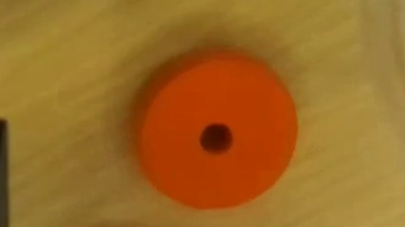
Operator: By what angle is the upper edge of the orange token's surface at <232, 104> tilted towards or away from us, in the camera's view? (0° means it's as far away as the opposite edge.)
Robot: 20 degrees towards
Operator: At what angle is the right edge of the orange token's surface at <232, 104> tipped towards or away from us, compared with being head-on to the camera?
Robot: 13 degrees away
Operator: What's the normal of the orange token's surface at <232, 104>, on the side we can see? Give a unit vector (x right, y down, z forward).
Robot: [0.18, 0.35, -0.92]
